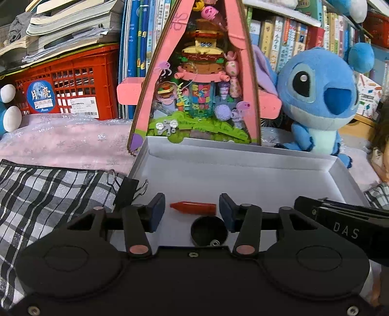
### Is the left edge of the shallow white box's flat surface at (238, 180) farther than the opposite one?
no

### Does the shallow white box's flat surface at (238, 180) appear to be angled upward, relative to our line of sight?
yes

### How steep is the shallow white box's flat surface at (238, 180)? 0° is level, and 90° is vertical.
1 deg

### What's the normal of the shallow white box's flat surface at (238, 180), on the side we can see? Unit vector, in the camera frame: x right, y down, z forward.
[0.09, -0.75, -0.66]

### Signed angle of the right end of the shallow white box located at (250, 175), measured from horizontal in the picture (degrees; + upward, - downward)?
-4

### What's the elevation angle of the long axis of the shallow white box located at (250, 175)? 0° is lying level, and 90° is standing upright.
0 deg

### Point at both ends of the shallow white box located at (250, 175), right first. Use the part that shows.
(367, 180) and (130, 164)

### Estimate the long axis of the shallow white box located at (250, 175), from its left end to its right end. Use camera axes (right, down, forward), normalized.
[1.00, 0.09, 0.03]

